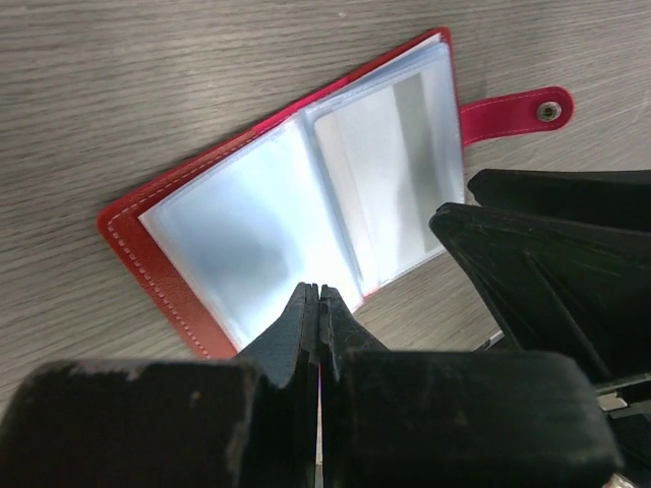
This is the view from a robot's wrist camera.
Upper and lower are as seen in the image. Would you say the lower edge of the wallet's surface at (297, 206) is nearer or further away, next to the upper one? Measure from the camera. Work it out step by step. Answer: Normal (right, down, forward): x=0.54, y=0.33, z=-0.77
Result: Further away
